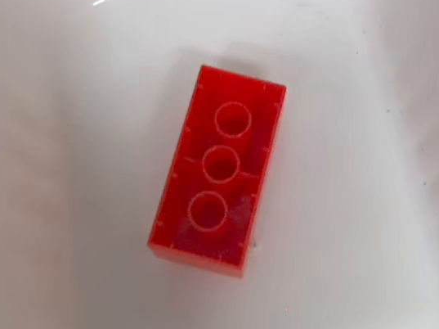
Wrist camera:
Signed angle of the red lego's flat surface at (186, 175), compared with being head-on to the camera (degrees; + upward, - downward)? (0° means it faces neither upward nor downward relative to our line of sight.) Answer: 17
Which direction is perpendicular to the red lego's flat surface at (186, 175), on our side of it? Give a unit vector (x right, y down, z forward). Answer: [-0.07, -0.32, -0.95]
